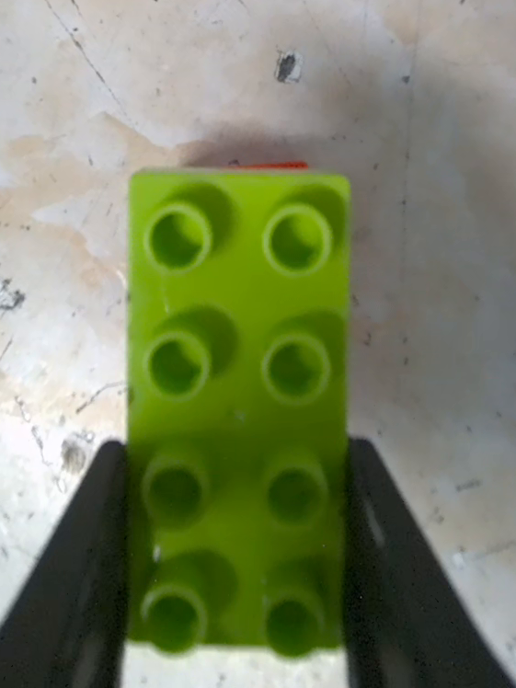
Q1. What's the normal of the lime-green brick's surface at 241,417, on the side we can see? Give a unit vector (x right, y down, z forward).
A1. x=0.06, y=0.26, z=-0.96

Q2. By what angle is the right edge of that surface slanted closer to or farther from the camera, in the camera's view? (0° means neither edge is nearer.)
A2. 2 deg farther from the camera

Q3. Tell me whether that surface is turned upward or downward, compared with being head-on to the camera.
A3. downward

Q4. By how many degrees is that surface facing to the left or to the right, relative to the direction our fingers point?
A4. 0 deg

